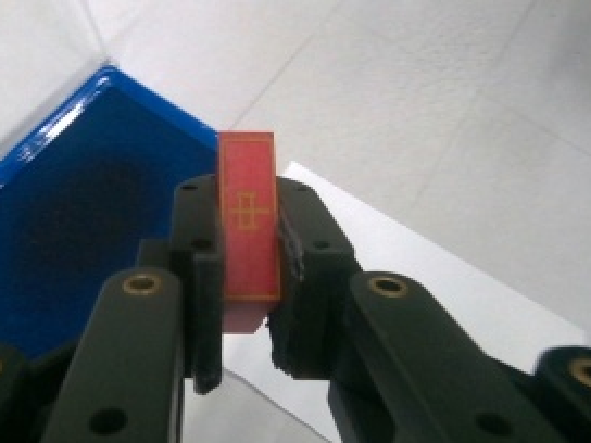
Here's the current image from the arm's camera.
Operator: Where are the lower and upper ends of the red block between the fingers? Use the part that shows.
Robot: [253, 331] and [245, 132]
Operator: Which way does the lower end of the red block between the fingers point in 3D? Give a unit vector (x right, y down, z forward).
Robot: x=0.07, y=0.93, z=-0.35
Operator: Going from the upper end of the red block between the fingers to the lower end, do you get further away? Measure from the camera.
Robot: No
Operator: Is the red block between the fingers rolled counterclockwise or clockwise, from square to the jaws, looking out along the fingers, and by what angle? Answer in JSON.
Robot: {"direction": "CCW", "degrees": 1}
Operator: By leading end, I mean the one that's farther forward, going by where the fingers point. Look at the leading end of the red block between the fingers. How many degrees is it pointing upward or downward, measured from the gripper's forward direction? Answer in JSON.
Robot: {"direction": "up", "degrees": 56}
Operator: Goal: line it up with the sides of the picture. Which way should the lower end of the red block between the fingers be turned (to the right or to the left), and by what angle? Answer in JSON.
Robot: {"turn": "left", "degrees": 2}
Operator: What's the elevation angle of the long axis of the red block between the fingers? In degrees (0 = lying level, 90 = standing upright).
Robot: 7°
